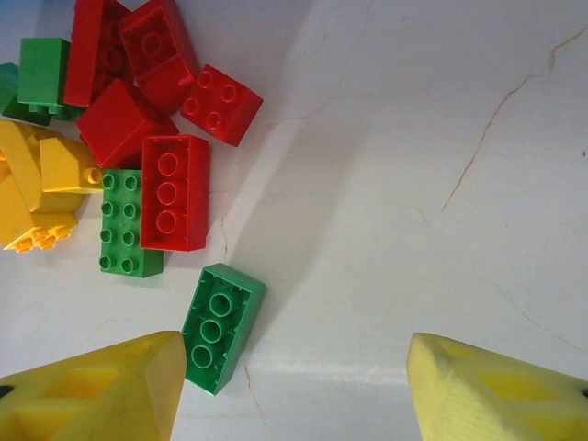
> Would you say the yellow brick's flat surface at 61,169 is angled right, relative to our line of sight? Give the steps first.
Normal (right, down, forward): (-0.26, 0.02, -0.97)
Result: No.
